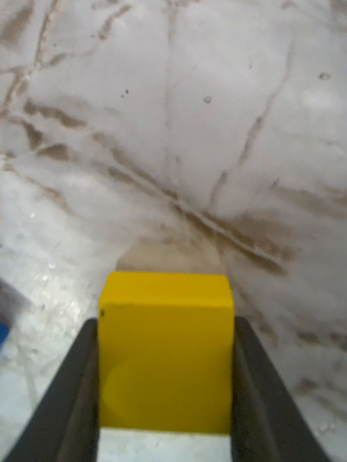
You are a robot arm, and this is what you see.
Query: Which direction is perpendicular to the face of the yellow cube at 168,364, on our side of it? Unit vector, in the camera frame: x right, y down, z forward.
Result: [-0.02, 0.26, -0.97]
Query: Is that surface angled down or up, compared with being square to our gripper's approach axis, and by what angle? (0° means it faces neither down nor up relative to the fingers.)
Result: 27° up.
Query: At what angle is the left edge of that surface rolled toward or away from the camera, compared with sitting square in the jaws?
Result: 3° away from the camera.
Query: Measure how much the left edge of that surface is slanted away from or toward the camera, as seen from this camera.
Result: 3° away from the camera.
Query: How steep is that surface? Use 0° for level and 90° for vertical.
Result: 4°.
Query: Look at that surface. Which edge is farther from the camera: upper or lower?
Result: The lower edge.
